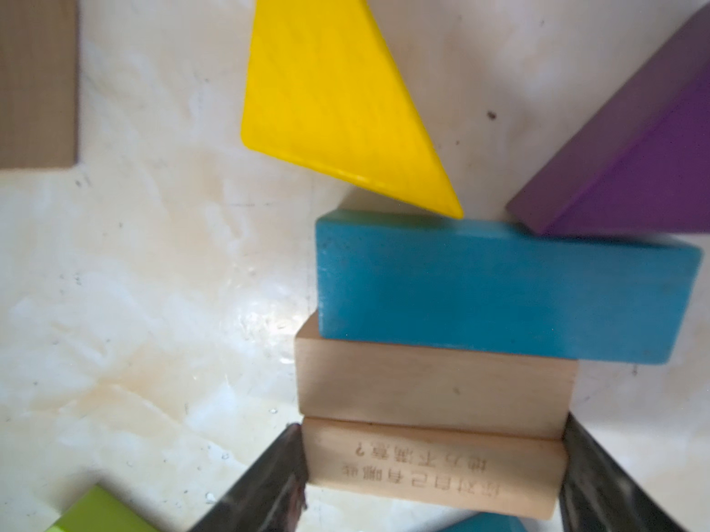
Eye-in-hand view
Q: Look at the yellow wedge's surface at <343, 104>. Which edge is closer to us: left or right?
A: the right edge
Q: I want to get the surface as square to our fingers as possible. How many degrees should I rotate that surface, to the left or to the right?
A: turn it to the right by 4°
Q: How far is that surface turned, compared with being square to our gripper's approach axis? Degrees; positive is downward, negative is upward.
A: -8
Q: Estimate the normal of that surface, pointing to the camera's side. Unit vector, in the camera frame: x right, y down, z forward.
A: [-0.29, 0.32, -0.90]
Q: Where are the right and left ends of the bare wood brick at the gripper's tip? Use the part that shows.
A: <570, 488> and <296, 448>
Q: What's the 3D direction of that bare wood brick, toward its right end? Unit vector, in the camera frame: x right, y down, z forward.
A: [0.96, 0.12, -0.26]
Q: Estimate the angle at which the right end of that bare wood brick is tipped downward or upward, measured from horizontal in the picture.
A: downward by 8°
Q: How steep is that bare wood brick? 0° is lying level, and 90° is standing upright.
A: 1°
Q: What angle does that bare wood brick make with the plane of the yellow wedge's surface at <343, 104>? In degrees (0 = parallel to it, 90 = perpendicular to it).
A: 0°
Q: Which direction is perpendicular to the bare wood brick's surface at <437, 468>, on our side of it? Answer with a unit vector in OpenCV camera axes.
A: [-0.29, 0.27, -0.92]
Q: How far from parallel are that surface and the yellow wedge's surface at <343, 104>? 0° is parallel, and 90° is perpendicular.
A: 3°
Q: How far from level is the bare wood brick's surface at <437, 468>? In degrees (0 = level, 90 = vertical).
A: 2°
